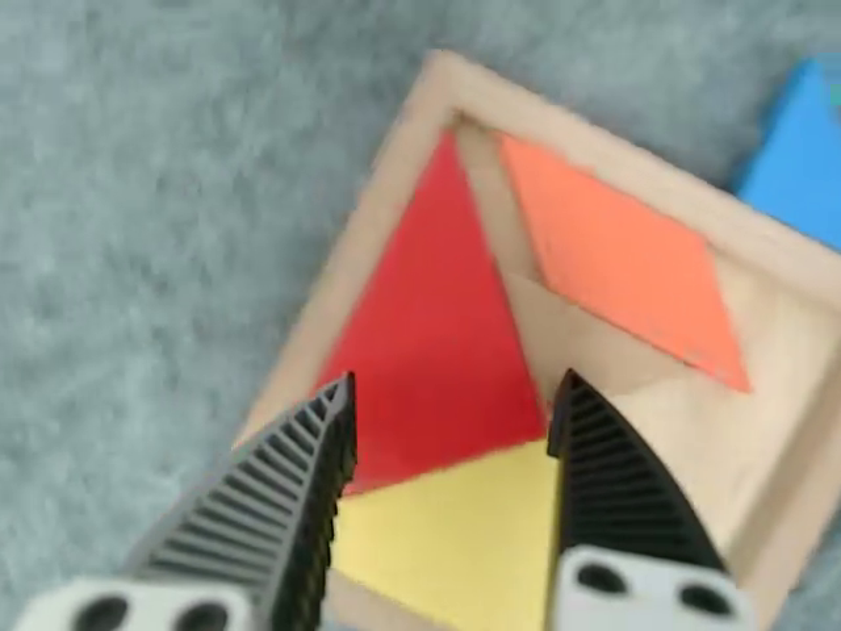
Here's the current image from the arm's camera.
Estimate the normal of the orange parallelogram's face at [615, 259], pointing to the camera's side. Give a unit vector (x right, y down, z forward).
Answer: x=0.01, y=0.06, z=-1.00
